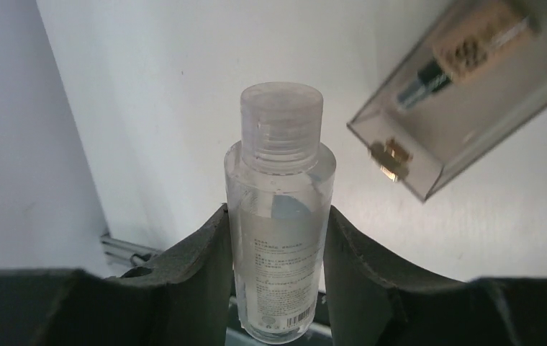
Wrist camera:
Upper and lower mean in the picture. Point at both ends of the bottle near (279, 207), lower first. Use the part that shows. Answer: (275, 343) and (283, 82)
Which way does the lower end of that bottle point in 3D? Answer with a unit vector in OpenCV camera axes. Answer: x=-0.02, y=0.89, z=0.46
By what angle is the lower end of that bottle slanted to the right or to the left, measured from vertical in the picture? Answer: left by 2 deg
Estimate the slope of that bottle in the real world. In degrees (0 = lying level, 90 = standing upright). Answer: 5 deg
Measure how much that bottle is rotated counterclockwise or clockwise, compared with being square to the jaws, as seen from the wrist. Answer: CW by 2 deg
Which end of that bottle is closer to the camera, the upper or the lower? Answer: upper
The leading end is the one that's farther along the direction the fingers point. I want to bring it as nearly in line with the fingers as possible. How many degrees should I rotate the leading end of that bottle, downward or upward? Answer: turn it down by 66 deg
